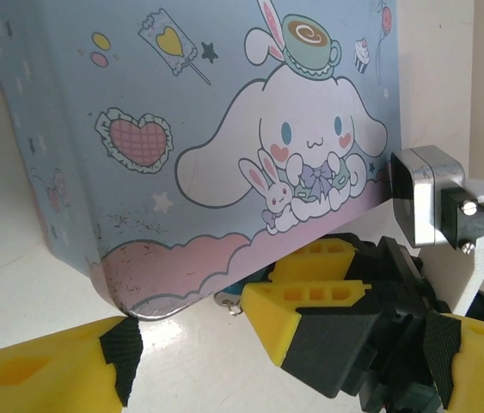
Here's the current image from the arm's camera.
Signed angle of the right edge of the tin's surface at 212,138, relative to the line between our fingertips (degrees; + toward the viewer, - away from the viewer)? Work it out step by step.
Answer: Normal (right, down, forward): (0.65, 0.07, -0.75)
Line between the fingertips: (0.99, -0.01, -0.12)
Result: -47
